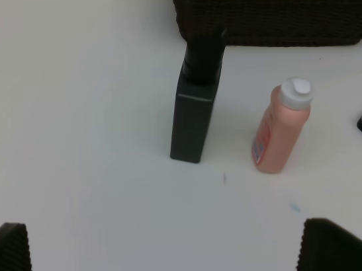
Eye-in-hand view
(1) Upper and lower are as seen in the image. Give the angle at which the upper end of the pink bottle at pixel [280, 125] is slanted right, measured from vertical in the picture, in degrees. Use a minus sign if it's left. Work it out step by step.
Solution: Ends: upper [299, 78]; lower [263, 171]
Result: 21
